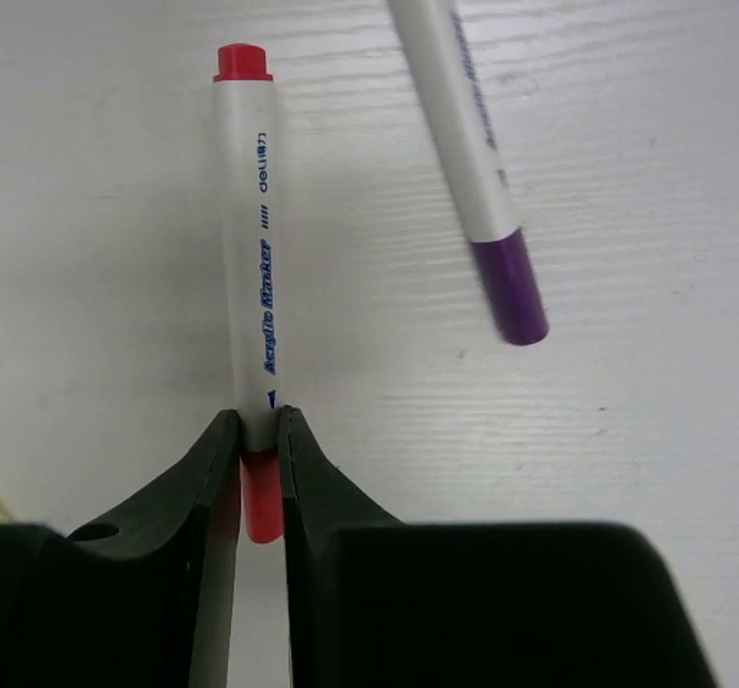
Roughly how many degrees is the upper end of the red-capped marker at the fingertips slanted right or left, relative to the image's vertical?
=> 2 degrees left
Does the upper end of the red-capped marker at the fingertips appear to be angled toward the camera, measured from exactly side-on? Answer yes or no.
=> Yes
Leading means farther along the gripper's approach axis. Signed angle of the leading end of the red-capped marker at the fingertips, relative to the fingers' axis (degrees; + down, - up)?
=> -56
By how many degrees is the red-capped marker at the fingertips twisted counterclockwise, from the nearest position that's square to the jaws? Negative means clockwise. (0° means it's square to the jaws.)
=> 1
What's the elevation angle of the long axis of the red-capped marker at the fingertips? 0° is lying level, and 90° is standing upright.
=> 4 degrees
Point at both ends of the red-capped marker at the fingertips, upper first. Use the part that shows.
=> [242, 43] and [263, 542]
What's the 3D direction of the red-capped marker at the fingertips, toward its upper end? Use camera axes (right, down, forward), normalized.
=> x=0.01, y=-0.96, z=-0.26
